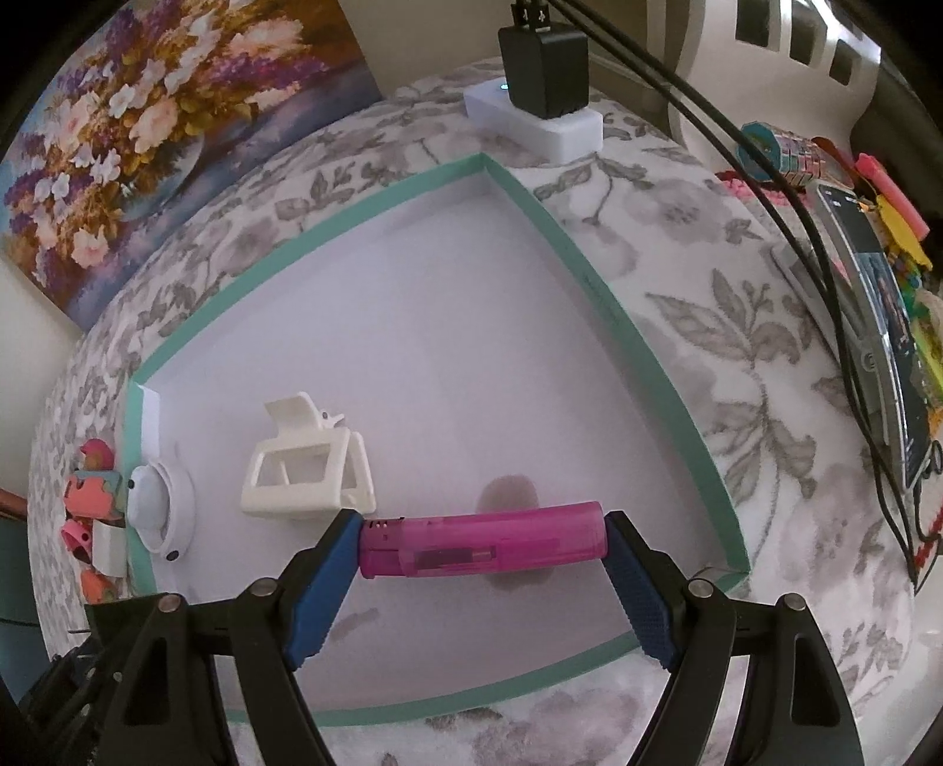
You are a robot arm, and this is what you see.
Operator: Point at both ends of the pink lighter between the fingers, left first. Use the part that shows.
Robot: [358, 549] and [605, 529]
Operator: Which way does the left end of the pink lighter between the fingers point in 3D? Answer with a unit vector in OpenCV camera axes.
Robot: x=-0.99, y=0.10, z=0.03
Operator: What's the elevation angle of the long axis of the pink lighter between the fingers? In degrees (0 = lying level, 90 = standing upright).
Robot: 7 degrees
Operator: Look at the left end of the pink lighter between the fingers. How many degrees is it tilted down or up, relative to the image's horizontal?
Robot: Down by 5 degrees
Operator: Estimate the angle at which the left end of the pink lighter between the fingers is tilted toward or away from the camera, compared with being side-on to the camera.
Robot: Away by 3 degrees
